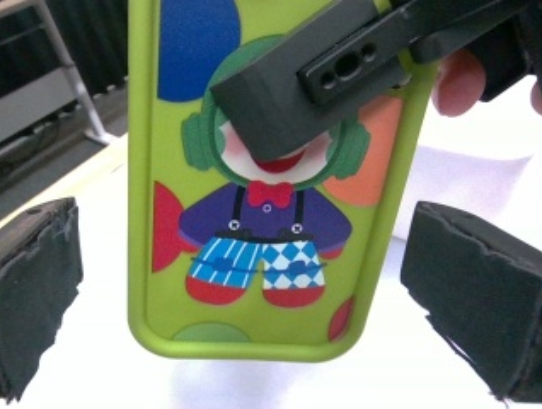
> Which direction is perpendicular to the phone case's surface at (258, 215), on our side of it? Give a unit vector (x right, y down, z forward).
x=0.16, y=0.36, z=-0.92
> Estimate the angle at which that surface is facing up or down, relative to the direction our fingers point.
down by 4 degrees
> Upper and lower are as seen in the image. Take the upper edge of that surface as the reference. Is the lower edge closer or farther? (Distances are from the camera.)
farther
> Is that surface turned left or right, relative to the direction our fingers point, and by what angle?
0 degrees
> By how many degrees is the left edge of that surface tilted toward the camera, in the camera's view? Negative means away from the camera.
8
